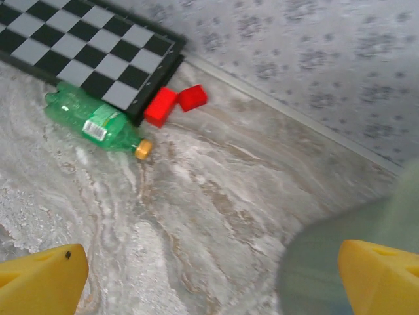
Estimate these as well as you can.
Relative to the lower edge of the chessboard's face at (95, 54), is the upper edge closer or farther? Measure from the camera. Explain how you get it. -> Normal (right, down, forward): (0.16, -0.37, -0.91)
Result: Farther.
